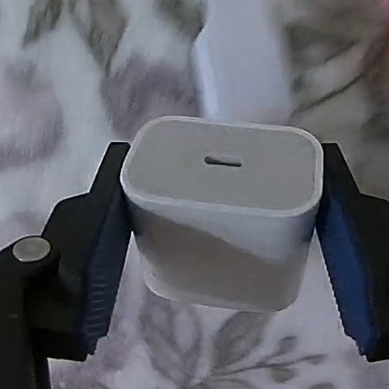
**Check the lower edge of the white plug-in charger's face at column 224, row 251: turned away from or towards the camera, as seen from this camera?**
away from the camera

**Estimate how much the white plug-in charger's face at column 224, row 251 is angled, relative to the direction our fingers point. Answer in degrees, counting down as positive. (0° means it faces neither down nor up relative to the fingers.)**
15

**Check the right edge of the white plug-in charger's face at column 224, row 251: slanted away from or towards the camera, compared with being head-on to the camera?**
towards the camera

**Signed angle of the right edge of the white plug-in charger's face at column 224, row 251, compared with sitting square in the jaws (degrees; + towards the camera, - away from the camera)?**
8

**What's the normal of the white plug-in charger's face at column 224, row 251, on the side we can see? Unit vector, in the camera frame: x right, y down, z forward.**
x=-0.16, y=0.75, z=-0.65

